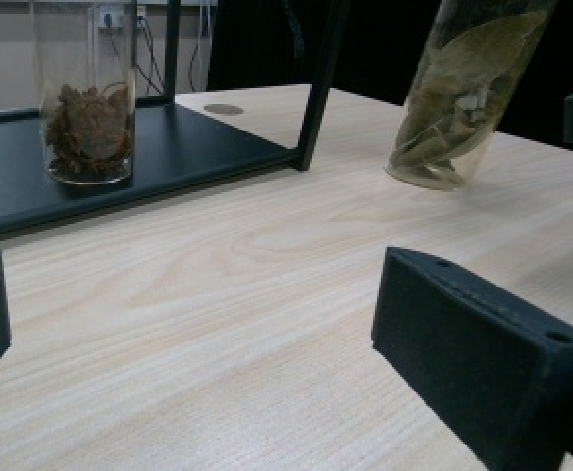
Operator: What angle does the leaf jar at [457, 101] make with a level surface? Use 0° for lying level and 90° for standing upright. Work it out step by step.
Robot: Ends: upper [494, 0]; lower [426, 187]
Axis, lower to upper (right, down, forward): x=0.18, y=-0.89, z=-0.42
Up: x=0.19, y=-0.86, z=-0.48
Result: 87°
